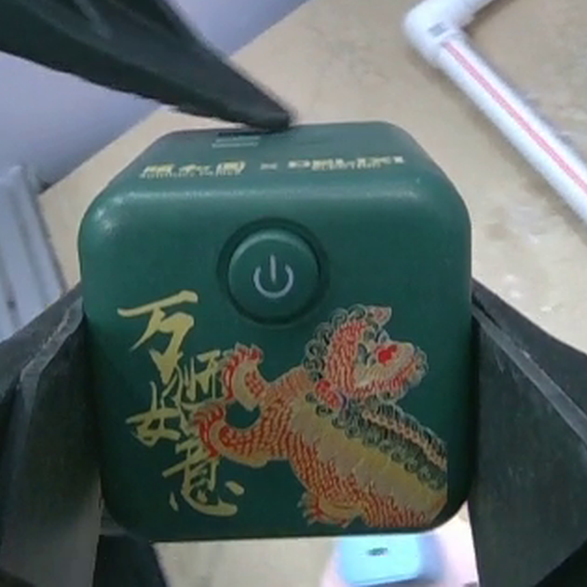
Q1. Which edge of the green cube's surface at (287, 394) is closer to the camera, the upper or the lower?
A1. Upper.

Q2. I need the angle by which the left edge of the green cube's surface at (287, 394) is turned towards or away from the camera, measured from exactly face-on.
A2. 1 degree away.

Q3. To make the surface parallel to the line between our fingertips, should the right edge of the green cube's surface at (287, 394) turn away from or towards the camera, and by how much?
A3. 0 degrees.

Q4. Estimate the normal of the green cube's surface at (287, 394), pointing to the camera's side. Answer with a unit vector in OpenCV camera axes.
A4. (0.00, 0.23, -0.97)

